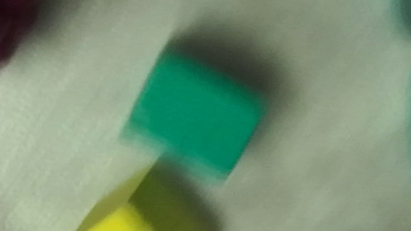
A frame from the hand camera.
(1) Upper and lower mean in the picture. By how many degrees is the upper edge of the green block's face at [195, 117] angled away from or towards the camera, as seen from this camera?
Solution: 13 degrees towards
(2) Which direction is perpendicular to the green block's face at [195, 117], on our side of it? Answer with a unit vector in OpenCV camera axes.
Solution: (-0.02, 0.22, -0.98)
